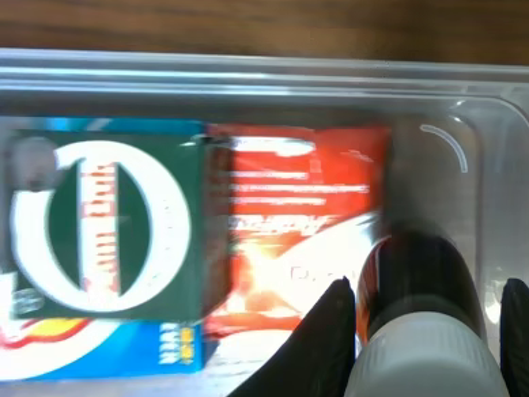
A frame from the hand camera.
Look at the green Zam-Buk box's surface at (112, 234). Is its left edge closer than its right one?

no

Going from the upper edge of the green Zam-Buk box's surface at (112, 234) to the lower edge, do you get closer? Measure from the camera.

no

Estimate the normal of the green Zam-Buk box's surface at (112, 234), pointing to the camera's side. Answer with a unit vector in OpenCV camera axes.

[-0.32, 0.15, -0.94]

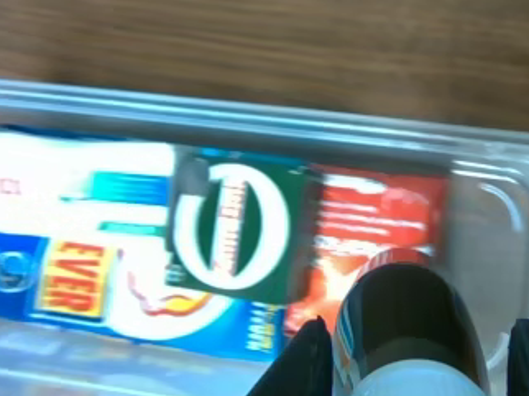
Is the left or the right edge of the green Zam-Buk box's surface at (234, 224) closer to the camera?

right

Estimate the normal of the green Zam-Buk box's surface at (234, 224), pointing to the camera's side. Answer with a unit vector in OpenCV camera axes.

[-0.47, -0.04, -0.88]

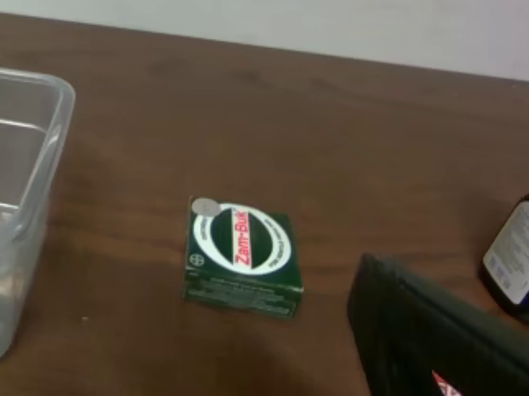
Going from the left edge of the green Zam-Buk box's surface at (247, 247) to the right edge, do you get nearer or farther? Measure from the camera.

farther

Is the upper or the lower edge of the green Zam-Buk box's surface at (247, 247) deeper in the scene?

upper

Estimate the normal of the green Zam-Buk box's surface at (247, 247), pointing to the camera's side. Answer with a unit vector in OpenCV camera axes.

[0.24, -0.72, -0.65]

